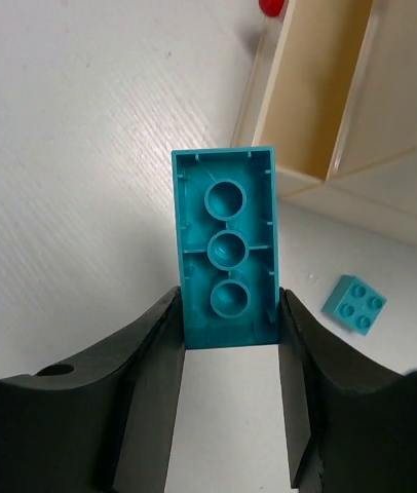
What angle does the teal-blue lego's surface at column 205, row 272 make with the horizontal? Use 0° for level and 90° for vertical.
13°

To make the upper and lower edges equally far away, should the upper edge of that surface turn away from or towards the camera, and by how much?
turn it 7° away from the camera

